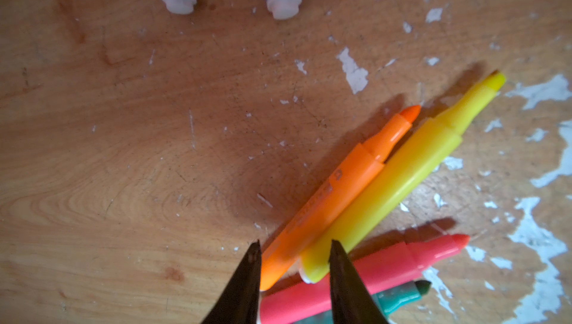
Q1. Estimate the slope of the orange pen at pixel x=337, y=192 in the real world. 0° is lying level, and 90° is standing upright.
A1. 2°

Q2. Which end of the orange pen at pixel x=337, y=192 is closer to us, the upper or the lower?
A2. the upper end

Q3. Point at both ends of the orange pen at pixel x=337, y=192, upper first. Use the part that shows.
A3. x=417, y=104 and x=255, y=282

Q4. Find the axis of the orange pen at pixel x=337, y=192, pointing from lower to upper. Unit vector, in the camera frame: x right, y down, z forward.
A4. (0.60, -0.72, -0.36)

